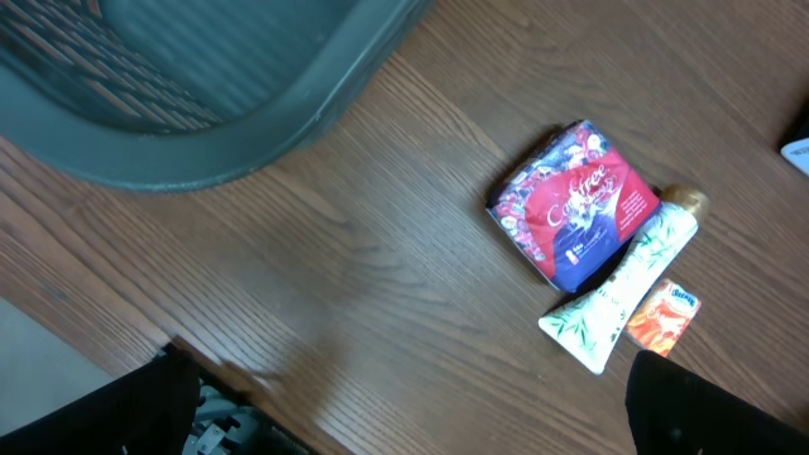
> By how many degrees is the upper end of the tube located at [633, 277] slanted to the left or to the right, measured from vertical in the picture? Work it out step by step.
Ends: upper [699, 191]; lower [571, 355]
Result: 38° right
